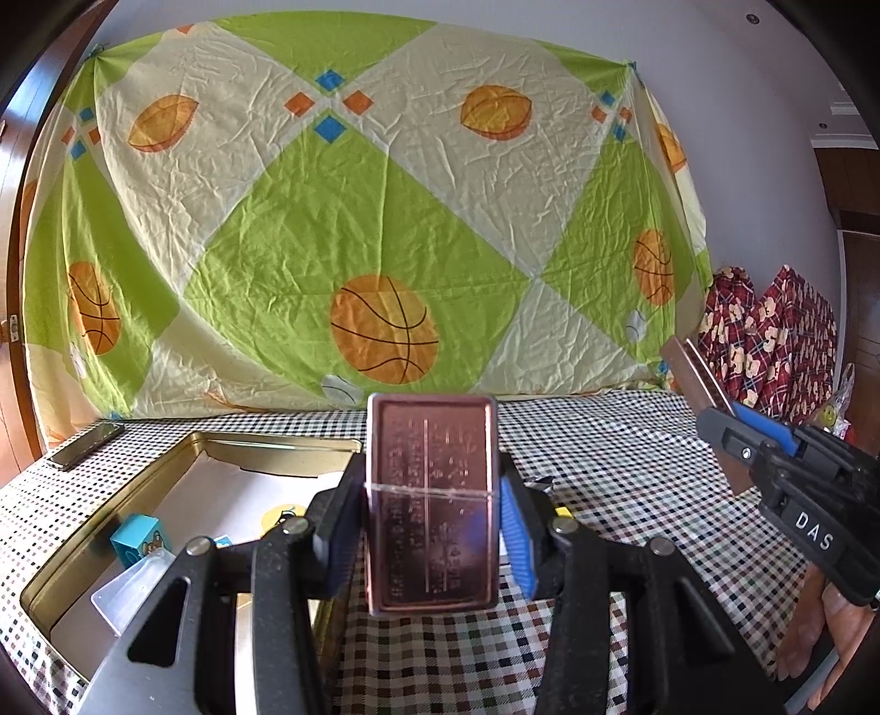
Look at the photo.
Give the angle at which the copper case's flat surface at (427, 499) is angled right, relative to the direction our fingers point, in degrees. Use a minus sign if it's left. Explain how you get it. Normal (right, down, forward): x=0.14, y=-0.34, z=-0.93
Fingers: x=-0.04, y=-0.21, z=0.98
Result: 7
